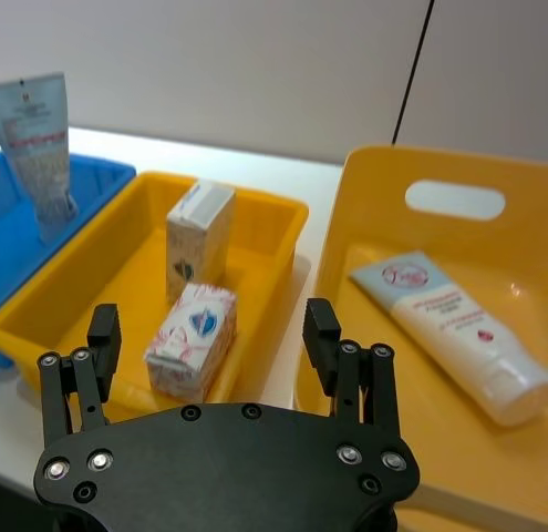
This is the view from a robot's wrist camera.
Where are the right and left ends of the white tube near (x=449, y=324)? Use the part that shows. (x=540, y=413) and (x=376, y=252)
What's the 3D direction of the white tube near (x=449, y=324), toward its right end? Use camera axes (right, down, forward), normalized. [0.34, 0.55, -0.76]
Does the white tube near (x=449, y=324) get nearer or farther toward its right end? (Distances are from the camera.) Nearer.
